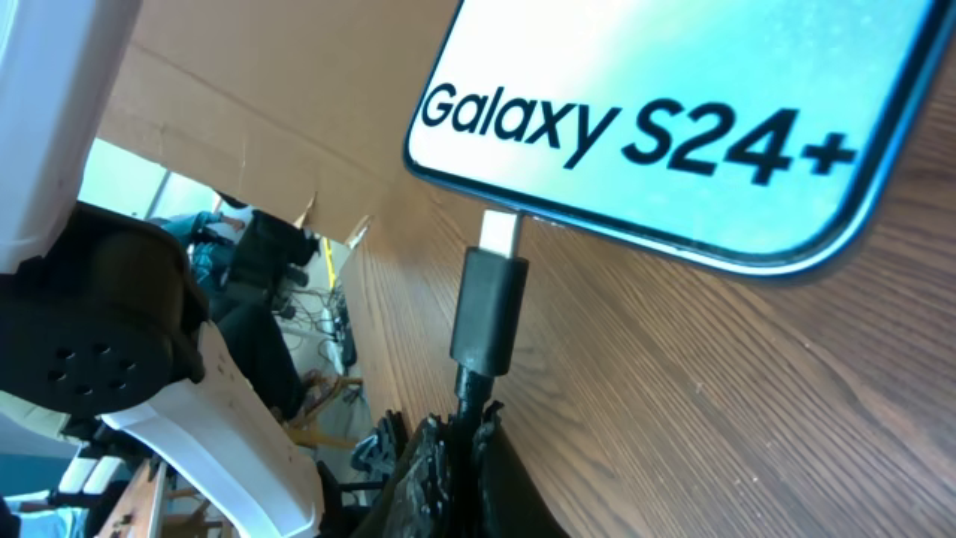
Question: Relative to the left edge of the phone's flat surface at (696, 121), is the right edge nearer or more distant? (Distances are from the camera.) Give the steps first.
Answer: Normal (right, down, forward): (-0.60, -0.26, -0.76)
Result: Nearer.

